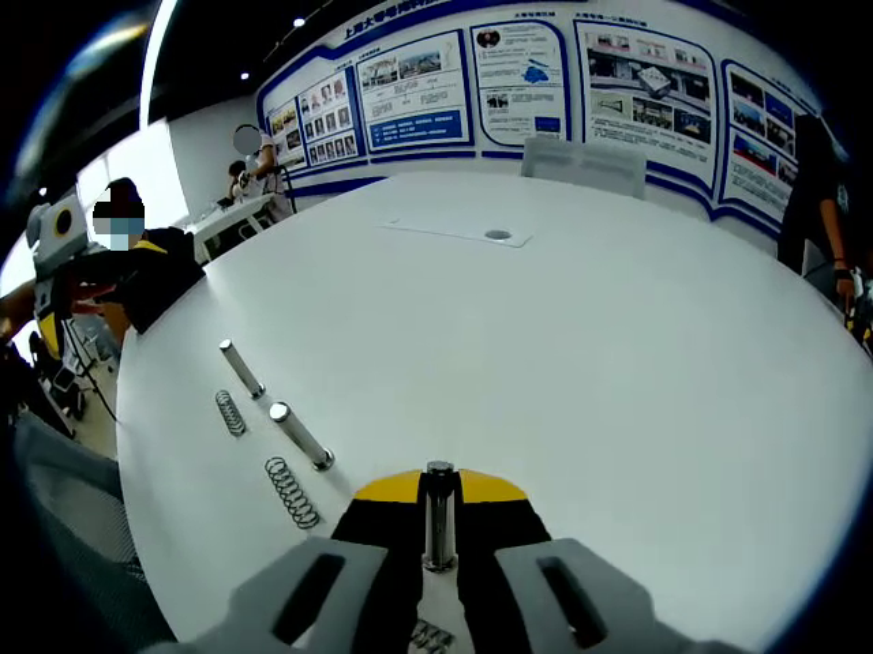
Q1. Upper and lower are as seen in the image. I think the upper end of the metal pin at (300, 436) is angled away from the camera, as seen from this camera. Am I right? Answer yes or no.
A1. No

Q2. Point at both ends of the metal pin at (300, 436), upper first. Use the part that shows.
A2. (273, 403) and (329, 467)

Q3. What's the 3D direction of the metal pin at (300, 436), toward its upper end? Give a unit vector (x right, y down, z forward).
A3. x=-0.11, y=-0.77, z=-0.63

